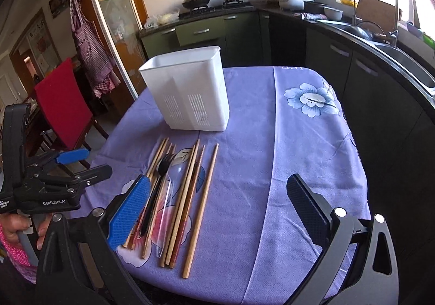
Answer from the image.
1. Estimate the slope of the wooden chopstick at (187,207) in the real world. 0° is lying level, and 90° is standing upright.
0 degrees
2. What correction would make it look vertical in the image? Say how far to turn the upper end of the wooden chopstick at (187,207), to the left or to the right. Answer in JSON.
{"turn": "left", "degrees": 15}
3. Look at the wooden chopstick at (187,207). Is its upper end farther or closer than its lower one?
Farther
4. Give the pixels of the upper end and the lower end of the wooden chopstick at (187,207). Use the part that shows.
(204,145) and (171,268)
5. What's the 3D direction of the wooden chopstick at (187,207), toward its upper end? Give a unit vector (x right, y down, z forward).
x=0.17, y=-0.81, z=0.56
